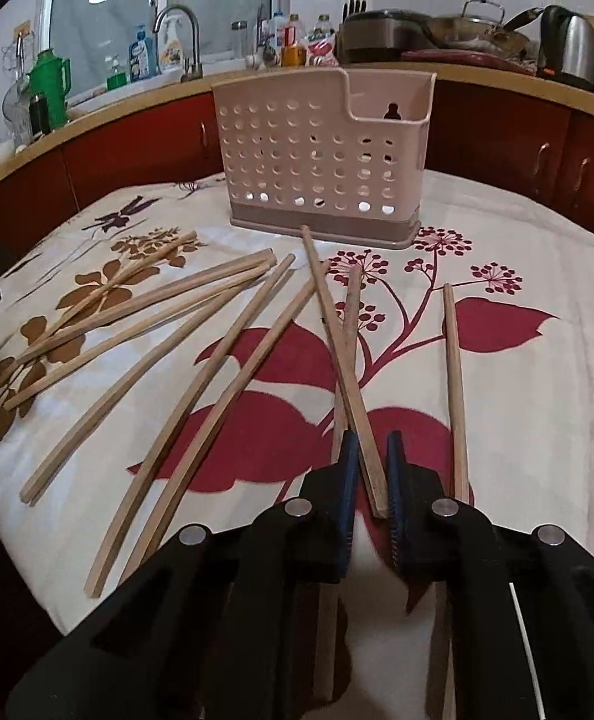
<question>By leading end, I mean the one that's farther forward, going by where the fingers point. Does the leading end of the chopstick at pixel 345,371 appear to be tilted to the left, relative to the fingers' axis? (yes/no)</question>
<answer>Yes</answer>
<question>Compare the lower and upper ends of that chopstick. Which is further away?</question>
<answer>The upper end</answer>
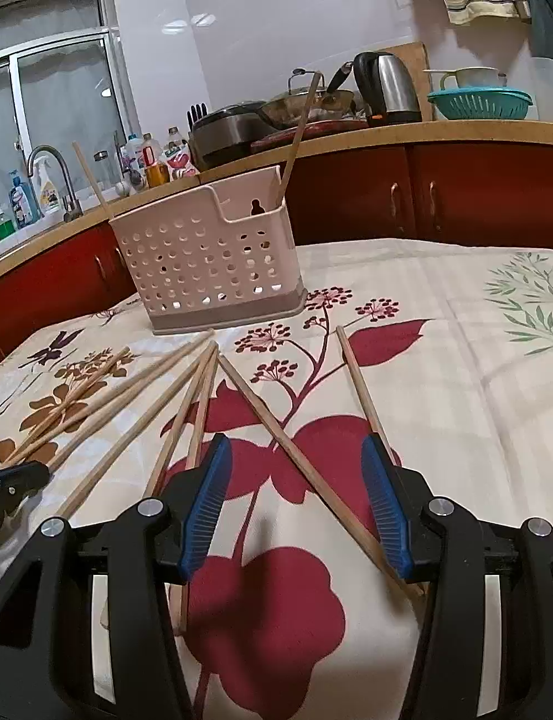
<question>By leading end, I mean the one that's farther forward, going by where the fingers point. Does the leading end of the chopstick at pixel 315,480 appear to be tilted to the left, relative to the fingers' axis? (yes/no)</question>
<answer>Yes</answer>
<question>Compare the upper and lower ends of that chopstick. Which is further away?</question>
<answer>The upper end</answer>
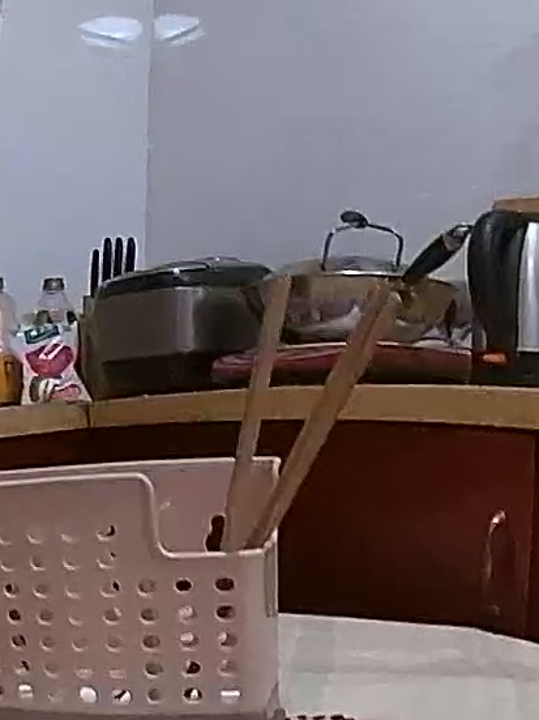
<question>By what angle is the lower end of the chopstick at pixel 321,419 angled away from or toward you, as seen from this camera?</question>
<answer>Away from me by 8°</answer>
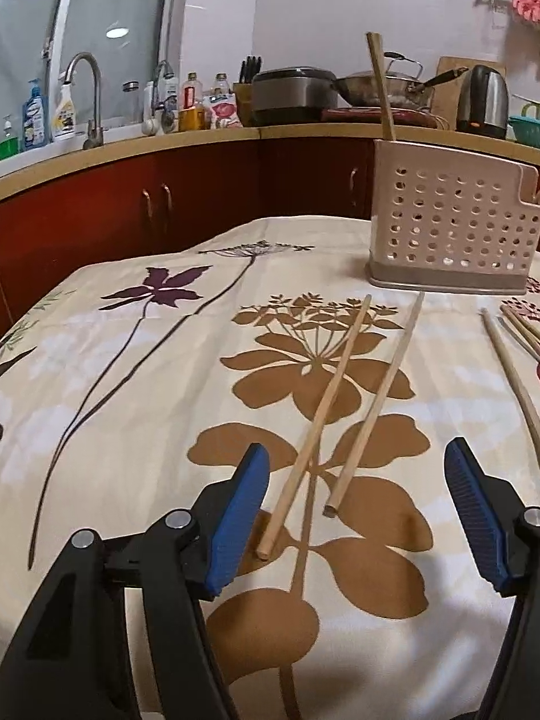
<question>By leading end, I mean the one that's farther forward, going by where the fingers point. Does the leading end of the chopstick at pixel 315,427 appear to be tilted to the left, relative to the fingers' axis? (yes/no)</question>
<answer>No</answer>
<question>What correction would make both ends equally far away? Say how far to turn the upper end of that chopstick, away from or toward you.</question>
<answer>Turn it toward me by 48°</answer>
